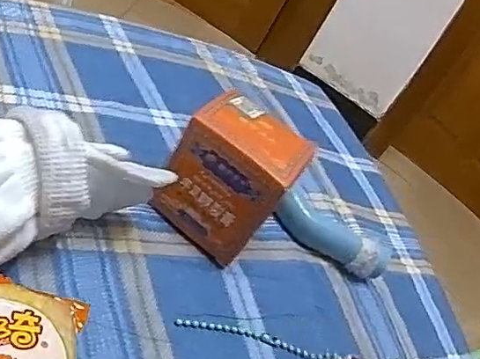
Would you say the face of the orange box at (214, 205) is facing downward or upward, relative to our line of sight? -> Down
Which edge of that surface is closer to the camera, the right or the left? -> Right
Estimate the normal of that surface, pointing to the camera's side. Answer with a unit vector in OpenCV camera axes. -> x=-0.34, y=0.35, z=-0.87
